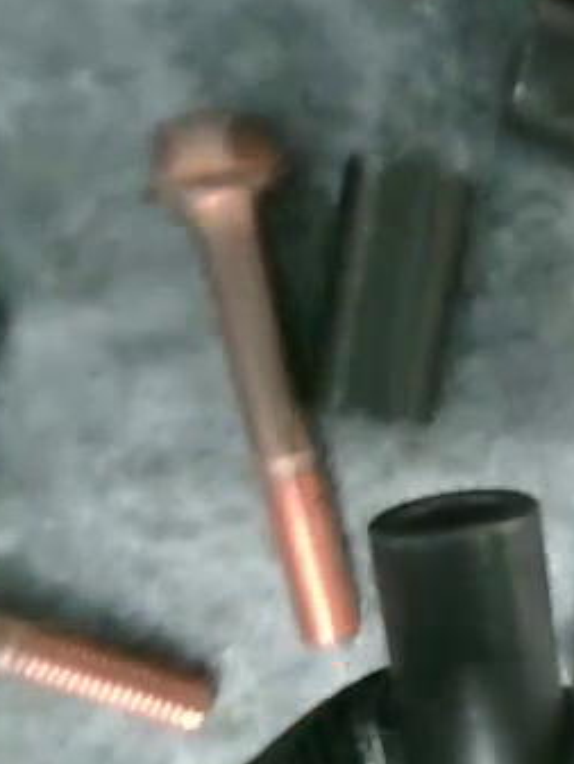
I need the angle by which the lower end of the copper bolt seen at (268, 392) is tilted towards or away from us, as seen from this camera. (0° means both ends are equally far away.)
8 degrees away
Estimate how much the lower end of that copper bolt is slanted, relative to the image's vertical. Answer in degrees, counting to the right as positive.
14
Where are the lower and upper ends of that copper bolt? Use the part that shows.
(333, 644) and (197, 113)
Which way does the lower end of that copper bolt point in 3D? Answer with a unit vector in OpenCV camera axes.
x=0.22, y=0.97, z=0.13
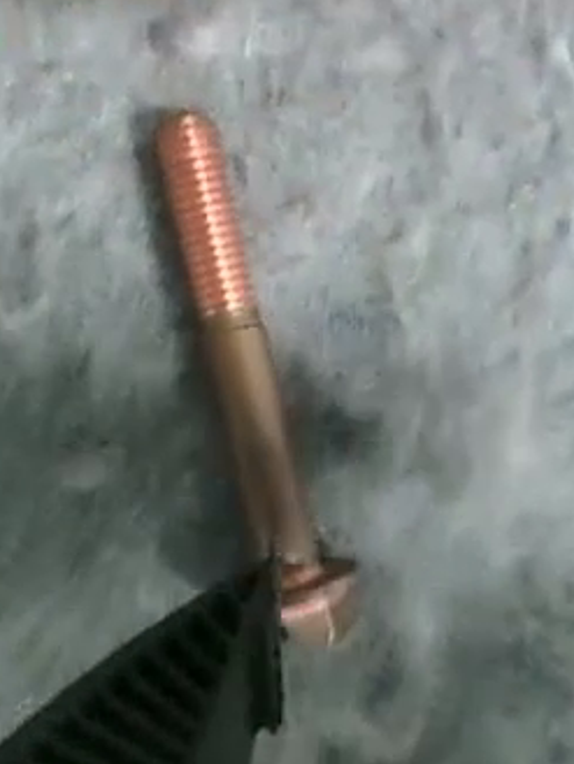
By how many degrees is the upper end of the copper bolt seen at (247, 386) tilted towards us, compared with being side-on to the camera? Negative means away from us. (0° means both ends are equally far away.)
1
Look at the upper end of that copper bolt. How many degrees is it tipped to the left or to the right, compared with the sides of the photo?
15 degrees left
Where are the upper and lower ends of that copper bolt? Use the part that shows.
(173, 114) and (318, 648)
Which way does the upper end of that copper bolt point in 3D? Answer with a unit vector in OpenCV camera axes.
x=-0.26, y=-0.97, z=-0.01
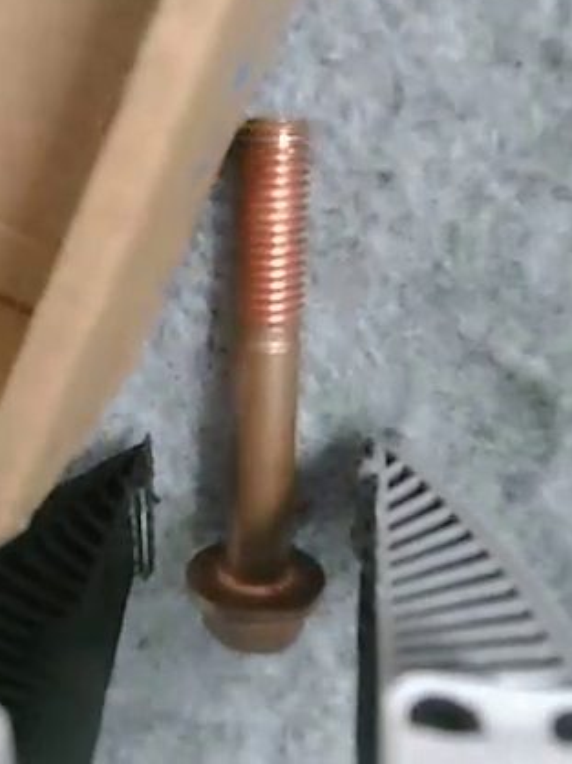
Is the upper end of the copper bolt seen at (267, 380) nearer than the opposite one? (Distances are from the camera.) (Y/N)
Y
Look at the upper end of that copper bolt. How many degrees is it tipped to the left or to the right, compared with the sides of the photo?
3 degrees right
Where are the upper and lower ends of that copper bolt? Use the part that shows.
(281, 120) and (253, 652)
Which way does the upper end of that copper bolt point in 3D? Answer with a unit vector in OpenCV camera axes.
x=0.06, y=-0.94, z=-0.33
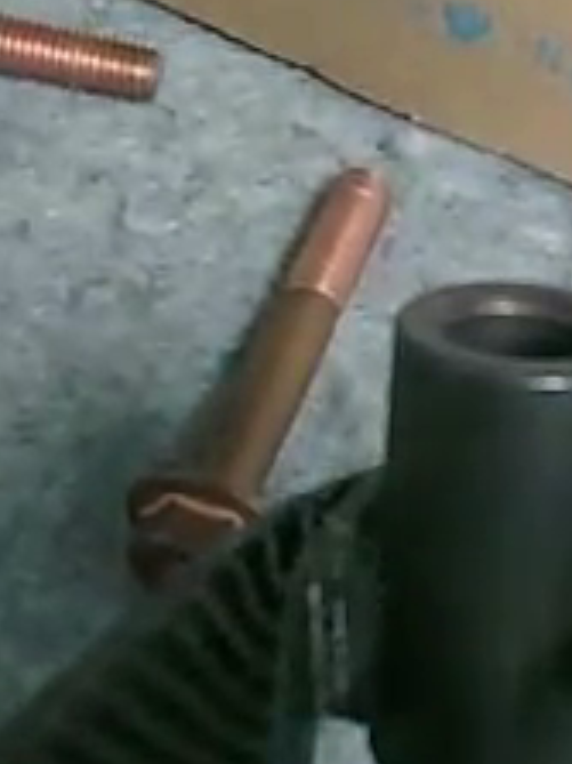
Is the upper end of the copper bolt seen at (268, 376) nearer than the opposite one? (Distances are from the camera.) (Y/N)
N
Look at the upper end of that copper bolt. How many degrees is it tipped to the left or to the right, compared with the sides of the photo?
28 degrees right
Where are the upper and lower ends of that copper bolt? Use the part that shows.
(374, 174) and (154, 590)
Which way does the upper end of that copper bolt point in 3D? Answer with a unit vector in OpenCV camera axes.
x=0.35, y=-0.70, z=0.62
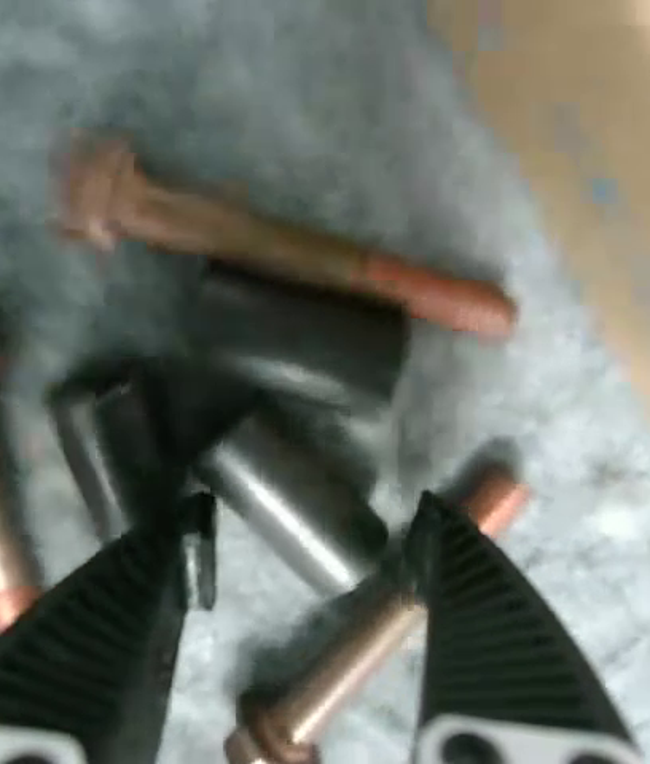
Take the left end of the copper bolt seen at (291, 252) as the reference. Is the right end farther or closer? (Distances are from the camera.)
farther
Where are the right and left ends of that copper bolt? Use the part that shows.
(515, 319) and (63, 184)
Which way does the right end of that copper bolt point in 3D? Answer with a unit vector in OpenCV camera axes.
x=0.93, y=0.25, z=0.26
